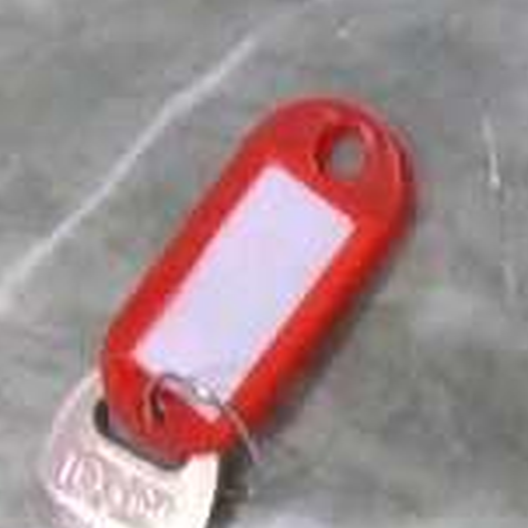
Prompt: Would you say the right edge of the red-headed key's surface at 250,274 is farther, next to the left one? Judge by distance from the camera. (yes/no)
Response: No.

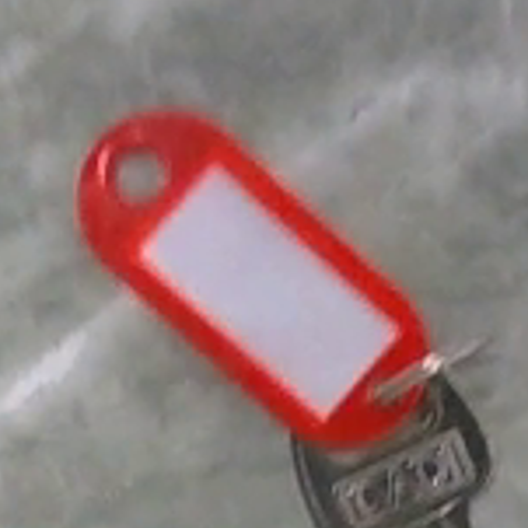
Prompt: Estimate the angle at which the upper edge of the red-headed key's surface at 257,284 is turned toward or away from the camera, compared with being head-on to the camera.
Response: Away by 5 degrees.

